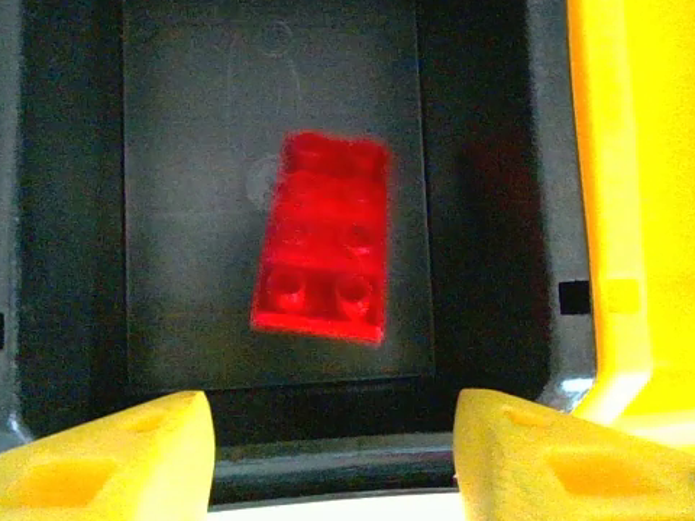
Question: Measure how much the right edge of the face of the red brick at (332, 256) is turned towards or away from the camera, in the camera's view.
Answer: 3 degrees away

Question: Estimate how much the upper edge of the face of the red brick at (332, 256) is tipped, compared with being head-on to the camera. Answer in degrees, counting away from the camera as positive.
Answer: 7

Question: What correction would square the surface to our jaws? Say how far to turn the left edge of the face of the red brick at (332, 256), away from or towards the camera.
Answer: turn it 3 degrees away from the camera

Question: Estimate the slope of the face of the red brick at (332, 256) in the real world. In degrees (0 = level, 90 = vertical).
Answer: 8 degrees

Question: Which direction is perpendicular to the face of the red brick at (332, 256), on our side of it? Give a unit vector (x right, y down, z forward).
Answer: x=0.07, y=-0.11, z=-0.99

